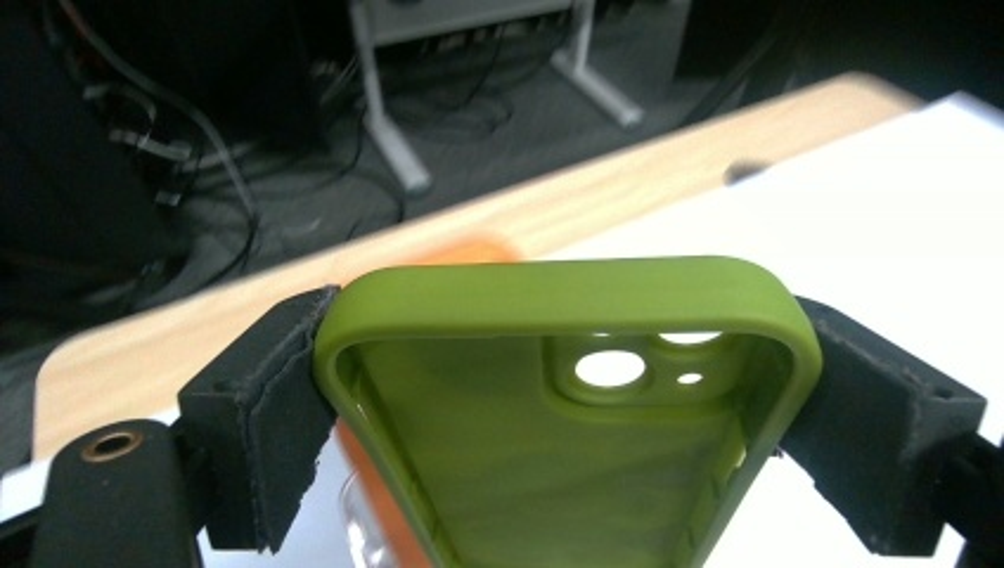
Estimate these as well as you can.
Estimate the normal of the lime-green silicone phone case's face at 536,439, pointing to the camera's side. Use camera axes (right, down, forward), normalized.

(-0.04, 0.63, -0.77)

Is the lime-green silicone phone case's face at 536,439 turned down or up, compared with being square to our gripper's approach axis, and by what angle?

down by 22 degrees

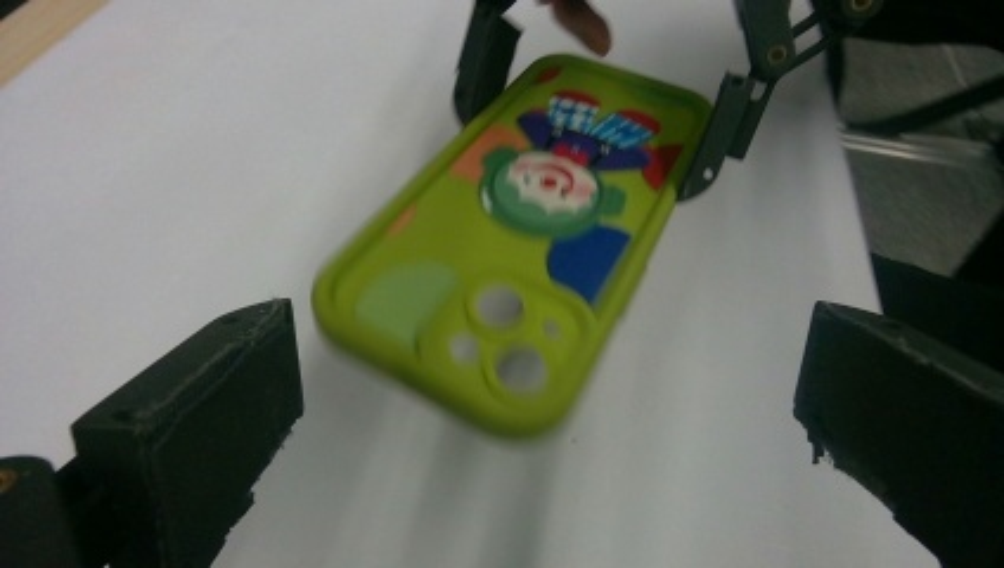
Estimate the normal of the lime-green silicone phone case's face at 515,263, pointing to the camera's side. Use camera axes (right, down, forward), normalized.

(0.02, -0.59, -0.81)

